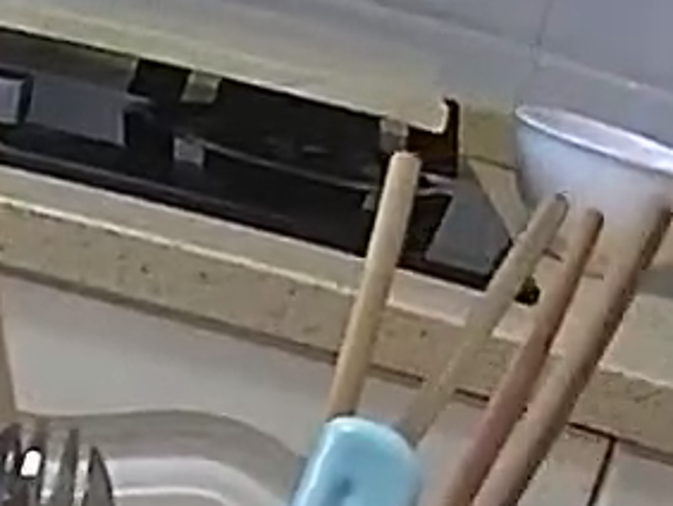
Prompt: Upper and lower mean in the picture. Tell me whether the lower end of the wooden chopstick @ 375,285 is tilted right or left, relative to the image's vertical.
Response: left

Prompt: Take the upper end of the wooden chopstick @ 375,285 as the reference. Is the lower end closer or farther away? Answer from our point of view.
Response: closer

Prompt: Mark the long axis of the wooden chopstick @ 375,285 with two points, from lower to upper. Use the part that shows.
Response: 337,423 and 409,146

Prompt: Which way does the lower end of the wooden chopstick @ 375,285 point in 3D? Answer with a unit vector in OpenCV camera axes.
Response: [-0.26, 0.92, -0.30]

